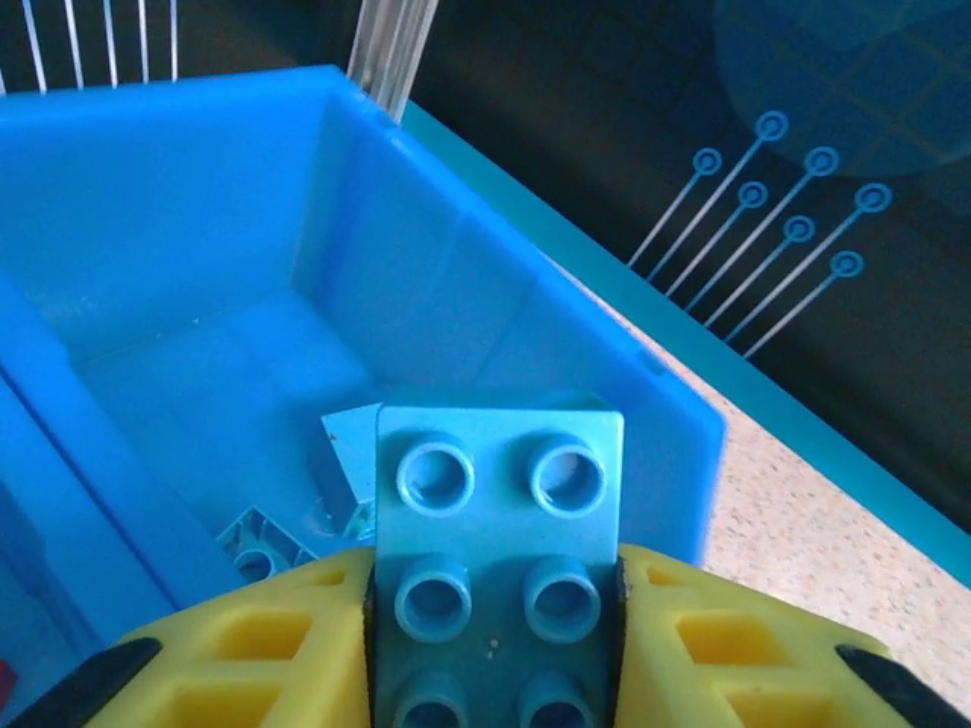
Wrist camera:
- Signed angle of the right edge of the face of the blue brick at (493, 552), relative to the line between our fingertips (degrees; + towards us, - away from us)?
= -4
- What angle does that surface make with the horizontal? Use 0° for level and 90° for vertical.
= 45°
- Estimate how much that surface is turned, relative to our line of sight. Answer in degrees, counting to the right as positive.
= 4
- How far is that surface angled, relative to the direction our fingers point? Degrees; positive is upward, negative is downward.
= 26
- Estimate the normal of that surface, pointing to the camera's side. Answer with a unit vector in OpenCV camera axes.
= x=0.05, y=0.03, z=-1.00
